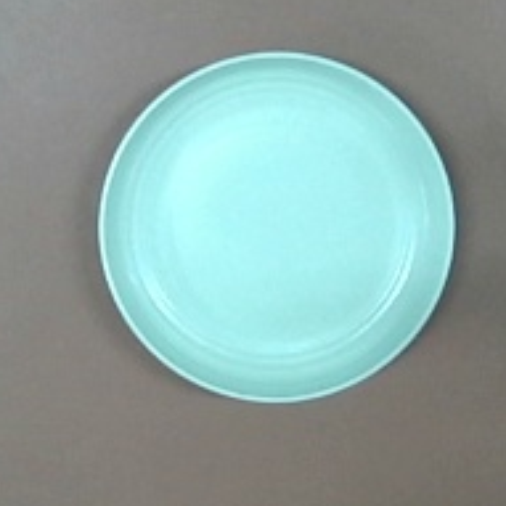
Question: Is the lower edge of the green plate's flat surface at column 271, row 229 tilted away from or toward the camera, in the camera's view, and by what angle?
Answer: 8 degrees away from the camera.

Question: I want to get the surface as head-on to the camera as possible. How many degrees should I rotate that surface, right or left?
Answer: Turn it 1 degree left.

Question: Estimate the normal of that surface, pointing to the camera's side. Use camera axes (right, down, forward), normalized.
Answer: [0.00, 0.16, -0.99]

